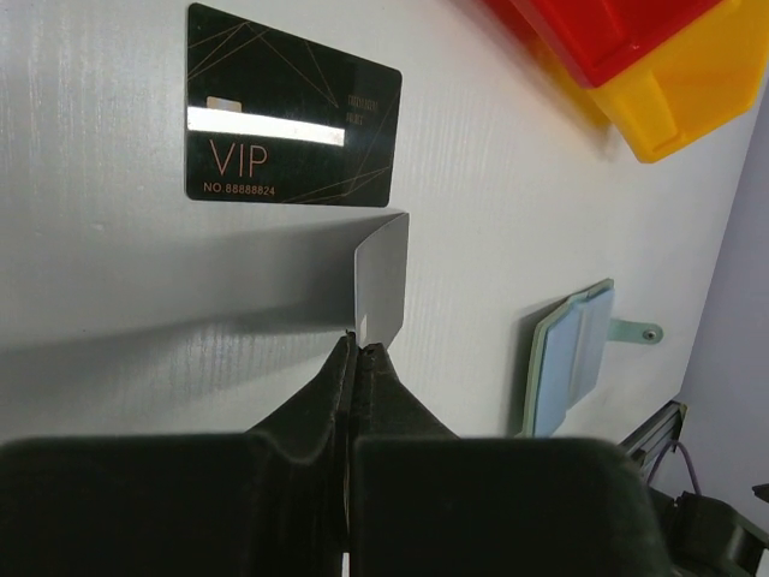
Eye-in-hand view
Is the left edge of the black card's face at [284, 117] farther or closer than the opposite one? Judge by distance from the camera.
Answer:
closer
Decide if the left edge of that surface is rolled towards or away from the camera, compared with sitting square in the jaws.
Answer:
towards the camera
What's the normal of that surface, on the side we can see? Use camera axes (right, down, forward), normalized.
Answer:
[0.69, 0.23, -0.68]
